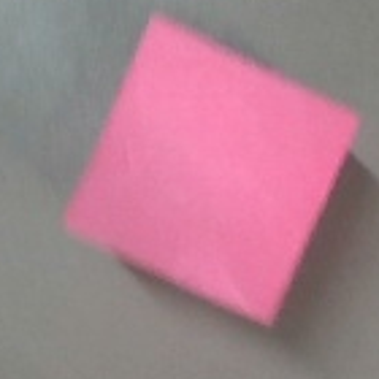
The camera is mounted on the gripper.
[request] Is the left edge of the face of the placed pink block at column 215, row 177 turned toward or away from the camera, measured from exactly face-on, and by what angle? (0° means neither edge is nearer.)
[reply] 4 degrees away from the camera.
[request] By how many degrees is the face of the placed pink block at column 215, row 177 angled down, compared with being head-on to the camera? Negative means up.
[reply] -5
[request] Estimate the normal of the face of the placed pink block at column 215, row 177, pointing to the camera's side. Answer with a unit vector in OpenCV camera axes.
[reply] (-0.10, -0.08, -0.99)
